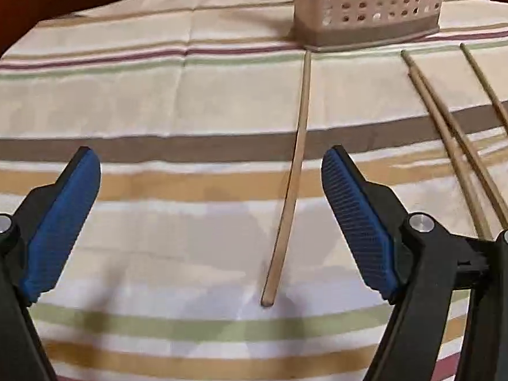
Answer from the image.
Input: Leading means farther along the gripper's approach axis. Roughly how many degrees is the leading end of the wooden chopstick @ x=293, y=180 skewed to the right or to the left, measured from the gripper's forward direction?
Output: 18° to the right.
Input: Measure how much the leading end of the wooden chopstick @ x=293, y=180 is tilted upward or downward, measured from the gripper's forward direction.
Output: 18° upward.
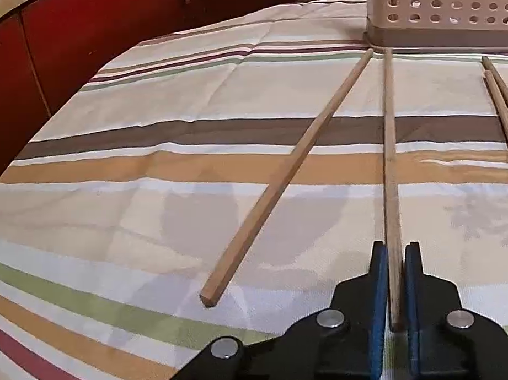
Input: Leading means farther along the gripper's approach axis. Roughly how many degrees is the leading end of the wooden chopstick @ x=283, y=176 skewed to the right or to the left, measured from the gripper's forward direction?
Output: 15° to the right.
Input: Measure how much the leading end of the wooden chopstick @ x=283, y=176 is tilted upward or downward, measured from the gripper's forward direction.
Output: 27° upward.
